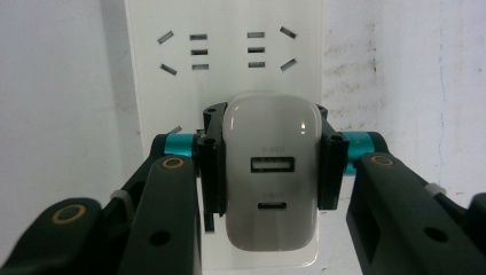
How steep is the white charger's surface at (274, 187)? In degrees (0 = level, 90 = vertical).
1°.
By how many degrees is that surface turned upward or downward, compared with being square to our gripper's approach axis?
7° up.
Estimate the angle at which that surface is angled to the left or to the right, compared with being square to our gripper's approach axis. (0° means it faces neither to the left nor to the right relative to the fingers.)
1° left.
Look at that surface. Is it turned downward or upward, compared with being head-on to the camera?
Down.
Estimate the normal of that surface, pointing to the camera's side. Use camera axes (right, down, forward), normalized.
x=0.00, y=0.20, z=-0.98
